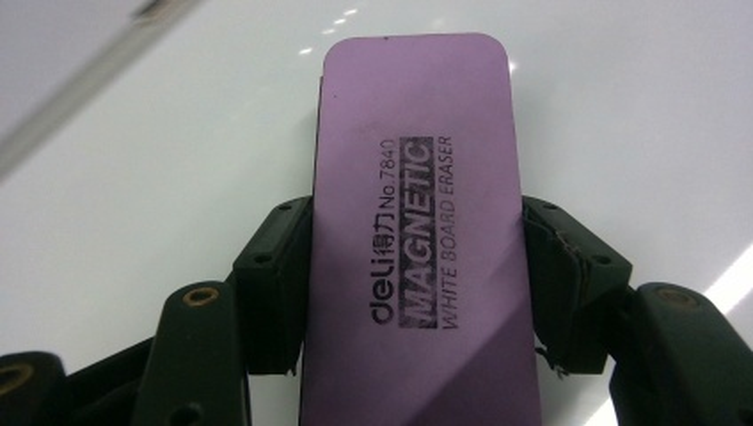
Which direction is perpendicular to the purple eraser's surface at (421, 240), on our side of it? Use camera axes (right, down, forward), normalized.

[-0.07, -0.27, -0.96]

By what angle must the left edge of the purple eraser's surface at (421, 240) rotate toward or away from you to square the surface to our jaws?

turn it toward me by 4°

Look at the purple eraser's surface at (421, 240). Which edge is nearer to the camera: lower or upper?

the lower edge

